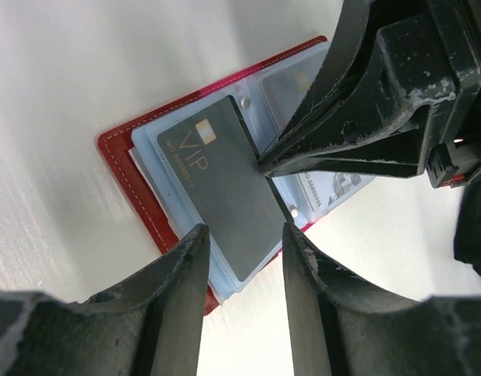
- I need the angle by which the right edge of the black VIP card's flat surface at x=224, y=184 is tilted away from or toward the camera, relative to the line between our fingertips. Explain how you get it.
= Normal (right, down, forward): x=0.54, y=-0.02, z=-0.84
Line between the fingertips: x=1.00, y=-0.01, z=-0.02
Result: 34° away
